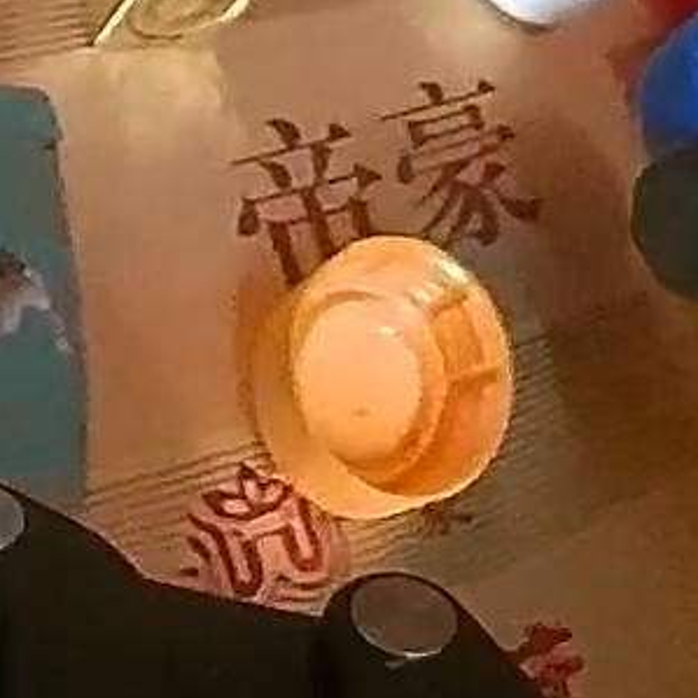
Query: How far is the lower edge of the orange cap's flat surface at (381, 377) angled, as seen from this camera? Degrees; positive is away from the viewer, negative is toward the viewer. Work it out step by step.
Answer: Normal (right, down, forward): [0.43, 0.03, -0.90]
Result: 3
